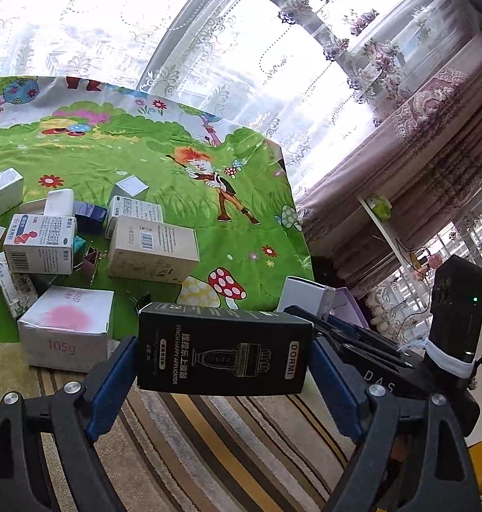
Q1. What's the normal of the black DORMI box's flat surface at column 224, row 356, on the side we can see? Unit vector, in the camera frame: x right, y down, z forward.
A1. (0.14, -0.11, -0.98)

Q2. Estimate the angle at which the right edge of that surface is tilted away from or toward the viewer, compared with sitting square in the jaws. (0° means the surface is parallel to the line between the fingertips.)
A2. 3 deg away from the viewer

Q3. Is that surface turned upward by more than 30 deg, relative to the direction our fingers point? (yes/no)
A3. no

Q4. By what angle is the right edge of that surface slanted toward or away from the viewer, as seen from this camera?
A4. 5 deg away from the viewer

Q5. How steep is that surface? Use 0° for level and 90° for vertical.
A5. 43 deg

